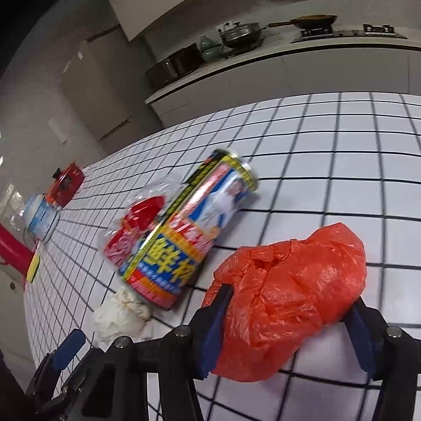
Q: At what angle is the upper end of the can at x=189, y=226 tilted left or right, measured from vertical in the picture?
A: right by 35 deg
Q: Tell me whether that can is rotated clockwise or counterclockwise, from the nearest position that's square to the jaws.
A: clockwise
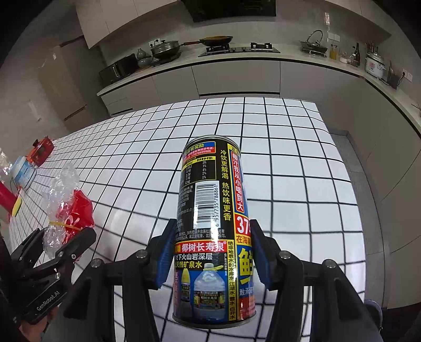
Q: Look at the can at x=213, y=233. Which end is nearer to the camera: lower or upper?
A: the lower end
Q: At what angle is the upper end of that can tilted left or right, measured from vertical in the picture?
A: left by 1 deg
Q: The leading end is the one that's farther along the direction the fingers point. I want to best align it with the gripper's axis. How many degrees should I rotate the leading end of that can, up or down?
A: turn it down by 44 deg
